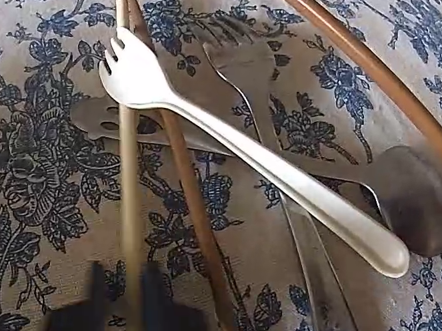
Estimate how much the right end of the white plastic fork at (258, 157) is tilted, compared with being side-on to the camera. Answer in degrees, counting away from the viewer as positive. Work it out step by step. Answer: Ends: right (407, 269); left (99, 55)
Axis, left to right (right, down, forward): x=0.82, y=0.56, z=-0.10
Result: -2
